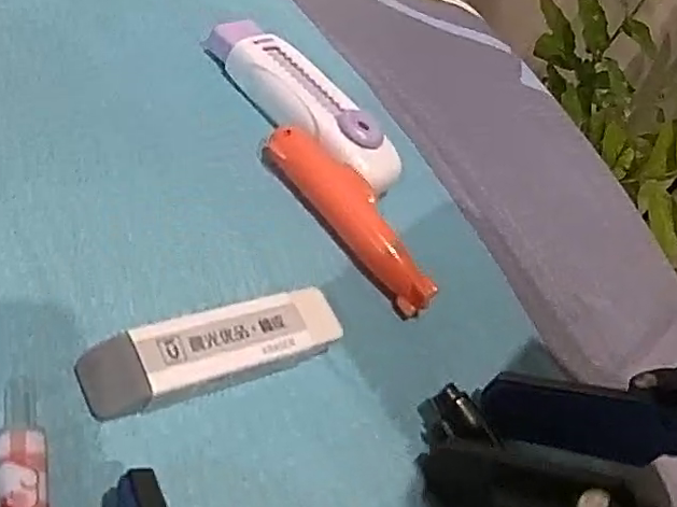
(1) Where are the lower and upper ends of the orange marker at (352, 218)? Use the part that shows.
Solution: (424, 310) and (274, 129)
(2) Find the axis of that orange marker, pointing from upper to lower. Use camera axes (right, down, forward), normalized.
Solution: [0.63, 0.76, -0.16]
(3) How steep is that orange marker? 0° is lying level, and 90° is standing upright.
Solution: 3 deg
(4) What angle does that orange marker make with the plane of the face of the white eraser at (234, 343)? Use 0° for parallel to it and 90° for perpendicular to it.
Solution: 2 deg
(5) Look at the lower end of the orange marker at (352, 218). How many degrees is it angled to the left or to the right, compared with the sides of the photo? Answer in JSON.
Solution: {"direction": "right", "degrees": 40}
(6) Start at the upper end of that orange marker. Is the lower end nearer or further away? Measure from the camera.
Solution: nearer
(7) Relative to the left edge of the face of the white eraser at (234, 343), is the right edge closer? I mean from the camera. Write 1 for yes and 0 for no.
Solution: 0
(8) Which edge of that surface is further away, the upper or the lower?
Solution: the upper edge
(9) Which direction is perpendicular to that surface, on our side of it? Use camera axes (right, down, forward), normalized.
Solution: [0.52, -0.53, -0.67]
